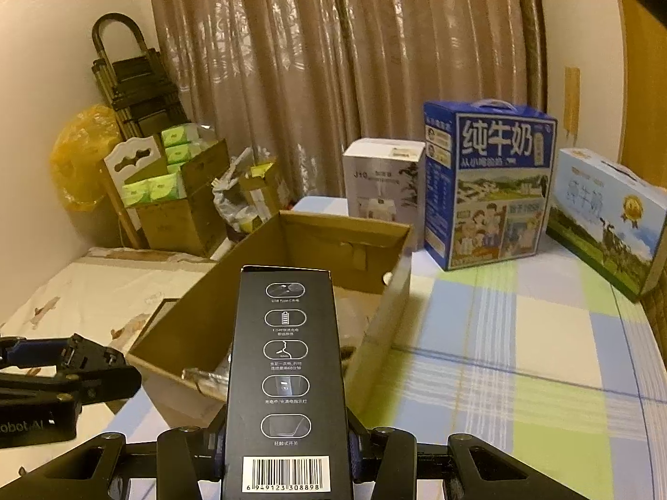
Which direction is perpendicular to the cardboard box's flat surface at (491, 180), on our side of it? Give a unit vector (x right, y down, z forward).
x=0.23, y=0.48, z=-0.85
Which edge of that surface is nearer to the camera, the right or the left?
Left.
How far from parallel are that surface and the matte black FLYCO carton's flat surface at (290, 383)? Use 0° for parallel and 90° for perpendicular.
81°.
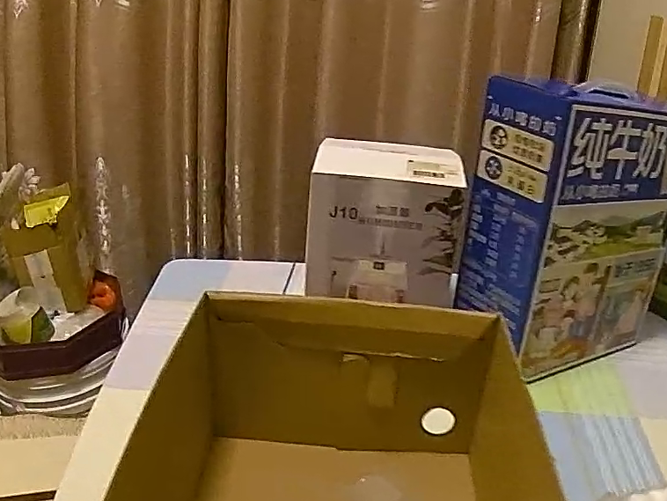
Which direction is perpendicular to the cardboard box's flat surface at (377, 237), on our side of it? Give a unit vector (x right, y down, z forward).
x=-0.07, y=0.38, z=-0.92
